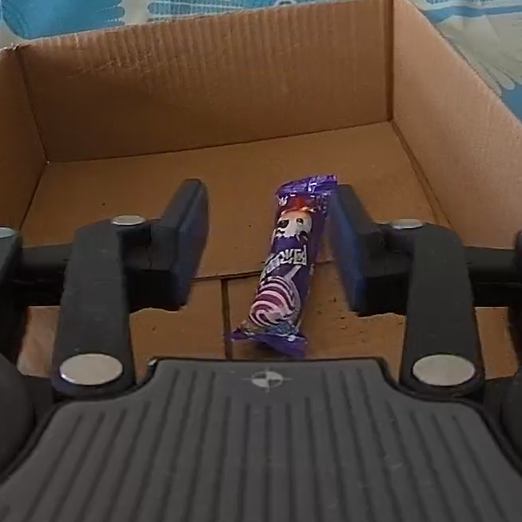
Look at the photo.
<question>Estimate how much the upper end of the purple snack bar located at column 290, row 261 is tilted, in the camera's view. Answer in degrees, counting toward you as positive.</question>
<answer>-34</answer>
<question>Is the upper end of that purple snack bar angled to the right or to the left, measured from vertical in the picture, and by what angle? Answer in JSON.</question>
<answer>{"direction": "right", "degrees": 14}</answer>
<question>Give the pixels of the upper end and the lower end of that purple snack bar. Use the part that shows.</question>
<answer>column 312, row 171 and column 267, row 351</answer>
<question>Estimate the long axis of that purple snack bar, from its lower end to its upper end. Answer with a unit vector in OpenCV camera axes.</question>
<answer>x=0.23, y=-0.81, z=0.54</answer>
